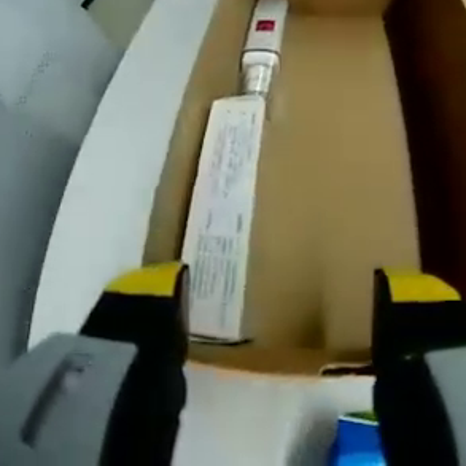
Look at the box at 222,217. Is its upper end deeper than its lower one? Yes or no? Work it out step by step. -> Ends: upper 238,93; lower 210,340
Axis, lower to upper (right, down, forward): x=0.10, y=-0.96, z=0.27
Result: yes
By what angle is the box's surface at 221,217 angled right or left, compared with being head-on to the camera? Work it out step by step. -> Normal (right, down, forward): x=-0.18, y=-0.28, z=-0.94
Result: 12 degrees left
